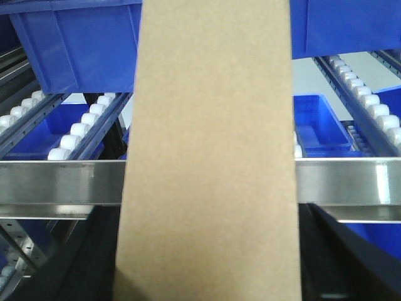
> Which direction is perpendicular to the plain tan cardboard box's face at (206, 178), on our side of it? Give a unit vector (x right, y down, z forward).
(-0.06, -0.21, -0.98)
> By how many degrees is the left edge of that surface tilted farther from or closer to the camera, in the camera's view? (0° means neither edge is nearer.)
farther from the camera by 2 deg
